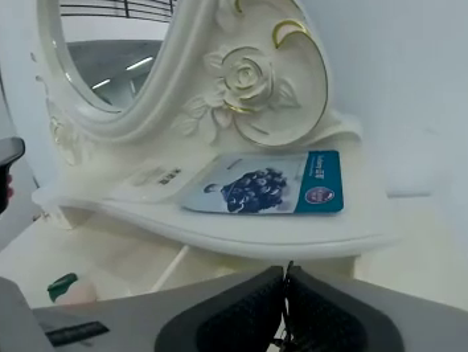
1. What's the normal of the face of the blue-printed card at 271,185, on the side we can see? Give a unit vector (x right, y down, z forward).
[-0.26, -0.85, -0.46]
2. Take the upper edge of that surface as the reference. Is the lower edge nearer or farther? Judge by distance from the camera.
nearer
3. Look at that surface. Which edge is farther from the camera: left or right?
left
